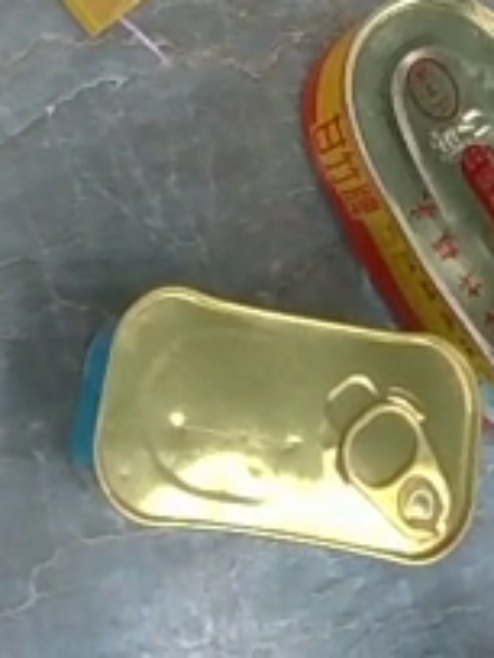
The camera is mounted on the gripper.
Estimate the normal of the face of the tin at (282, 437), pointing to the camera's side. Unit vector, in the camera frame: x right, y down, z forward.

(0.31, -0.02, -0.95)

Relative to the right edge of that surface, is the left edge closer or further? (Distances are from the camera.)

closer

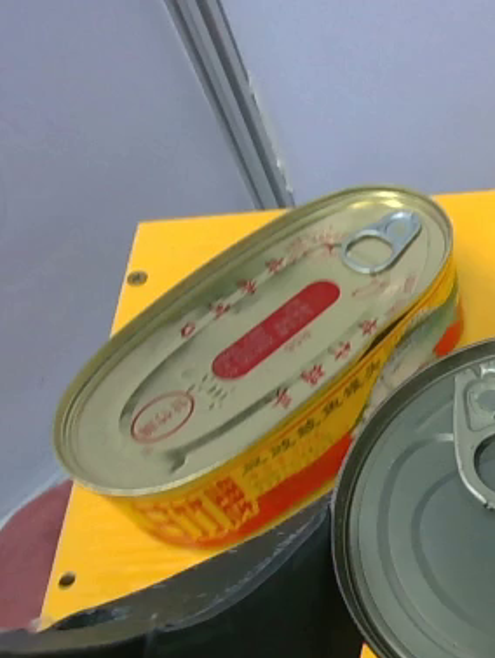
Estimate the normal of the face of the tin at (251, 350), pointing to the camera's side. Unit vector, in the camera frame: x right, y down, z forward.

(-0.32, -0.65, -0.69)

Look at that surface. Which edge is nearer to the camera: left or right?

the right edge

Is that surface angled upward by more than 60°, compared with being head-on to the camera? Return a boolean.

false

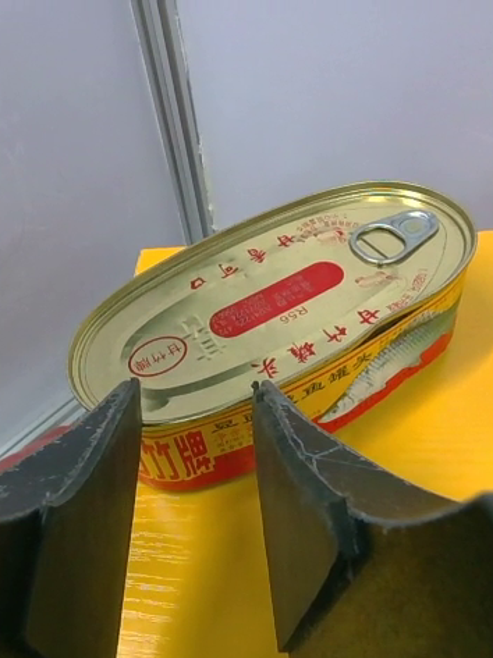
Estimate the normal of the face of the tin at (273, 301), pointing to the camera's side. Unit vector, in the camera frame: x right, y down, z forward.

(-0.12, -0.66, -0.74)

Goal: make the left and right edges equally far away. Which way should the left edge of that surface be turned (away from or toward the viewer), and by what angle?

turn it toward the viewer by 7°

